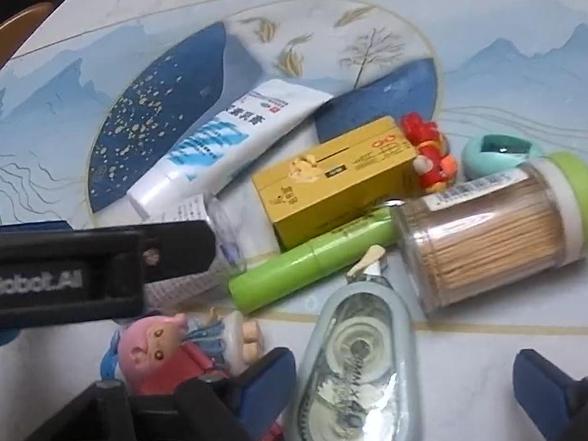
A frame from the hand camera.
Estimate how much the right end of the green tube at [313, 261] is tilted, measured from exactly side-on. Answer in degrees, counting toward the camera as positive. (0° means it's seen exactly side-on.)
4
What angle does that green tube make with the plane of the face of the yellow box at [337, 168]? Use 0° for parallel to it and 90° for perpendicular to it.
4 degrees
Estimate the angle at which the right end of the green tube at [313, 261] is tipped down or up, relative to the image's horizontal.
28 degrees up
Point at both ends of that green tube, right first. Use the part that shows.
[393, 219] and [234, 304]
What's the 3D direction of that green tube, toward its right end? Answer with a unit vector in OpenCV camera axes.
(0.88, -0.47, -0.07)
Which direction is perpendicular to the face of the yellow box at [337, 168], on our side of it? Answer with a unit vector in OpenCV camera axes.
(-0.27, -0.54, -0.80)
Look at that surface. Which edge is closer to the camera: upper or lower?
the lower edge
